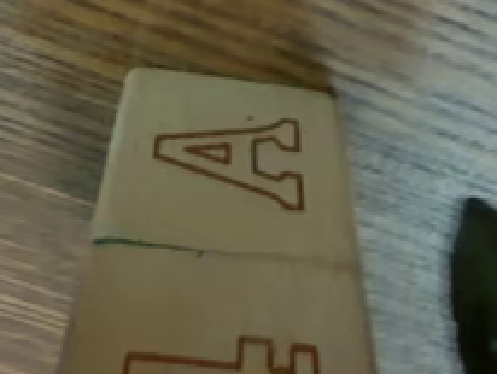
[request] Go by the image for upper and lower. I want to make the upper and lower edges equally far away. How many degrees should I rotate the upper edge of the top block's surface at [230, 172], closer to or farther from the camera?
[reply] Turn it closer to the camera by 45 degrees
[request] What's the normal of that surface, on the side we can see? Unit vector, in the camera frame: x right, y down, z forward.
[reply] (0.15, -0.69, -0.71)
